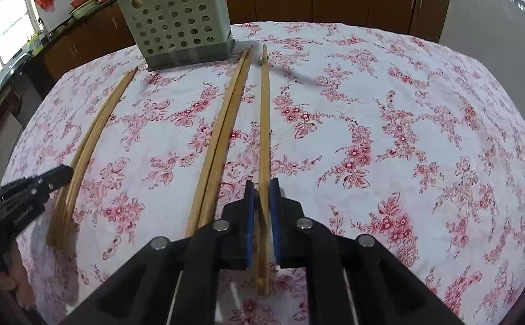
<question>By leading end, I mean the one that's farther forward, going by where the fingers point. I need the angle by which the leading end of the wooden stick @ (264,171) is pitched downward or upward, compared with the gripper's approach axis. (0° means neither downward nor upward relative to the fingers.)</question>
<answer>35 degrees up</answer>
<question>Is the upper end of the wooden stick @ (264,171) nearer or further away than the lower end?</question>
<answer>Further away</answer>
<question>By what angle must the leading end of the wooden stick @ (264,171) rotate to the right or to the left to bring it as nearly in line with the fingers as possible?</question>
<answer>Turn it 1 degree left</answer>
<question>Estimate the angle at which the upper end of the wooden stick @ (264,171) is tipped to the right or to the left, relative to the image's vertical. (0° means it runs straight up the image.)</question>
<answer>1 degree right</answer>
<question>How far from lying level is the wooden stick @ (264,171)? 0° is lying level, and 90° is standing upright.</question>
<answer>3 degrees</answer>
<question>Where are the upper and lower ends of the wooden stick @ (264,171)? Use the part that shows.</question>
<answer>(265,44) and (262,295)</answer>
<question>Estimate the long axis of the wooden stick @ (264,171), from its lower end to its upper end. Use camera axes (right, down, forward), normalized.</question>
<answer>x=0.02, y=-0.83, z=0.55</answer>
